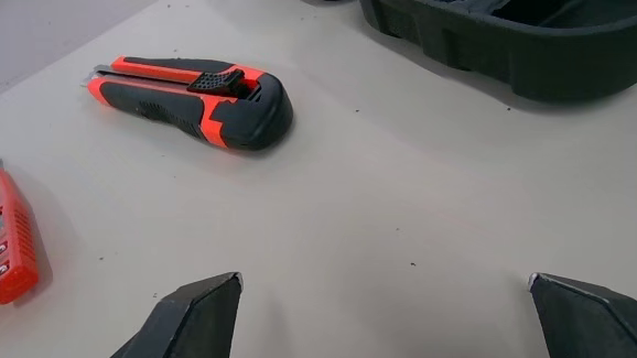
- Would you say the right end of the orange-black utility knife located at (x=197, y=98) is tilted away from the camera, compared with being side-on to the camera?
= no
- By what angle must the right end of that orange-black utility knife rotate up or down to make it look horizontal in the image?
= turn it 12° up
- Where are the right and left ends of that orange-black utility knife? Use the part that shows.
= (x=292, y=118) and (x=86, y=75)
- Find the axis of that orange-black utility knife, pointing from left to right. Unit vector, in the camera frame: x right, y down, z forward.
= (0.77, 0.22, -0.60)
